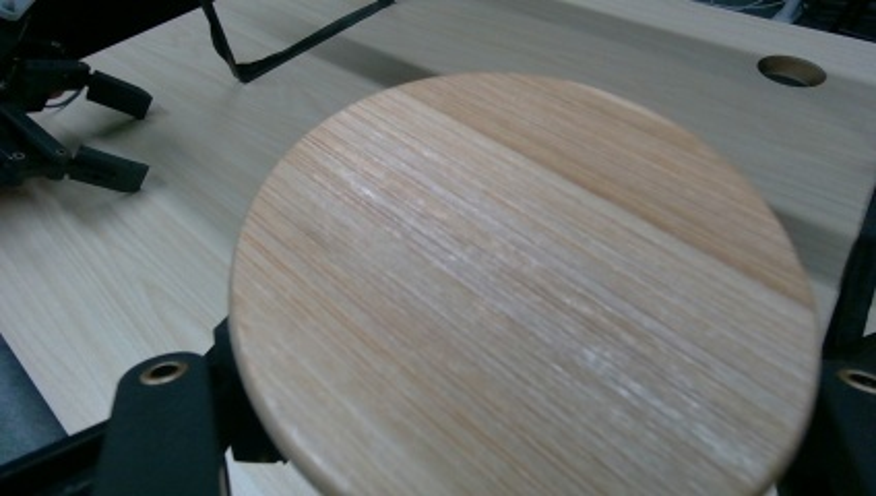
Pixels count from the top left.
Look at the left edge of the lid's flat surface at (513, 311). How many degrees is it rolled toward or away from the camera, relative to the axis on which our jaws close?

Away from the camera by 1 degree

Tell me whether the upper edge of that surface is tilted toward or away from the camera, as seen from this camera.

Away from the camera

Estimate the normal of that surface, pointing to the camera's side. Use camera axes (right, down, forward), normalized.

(-0.01, -0.55, -0.83)

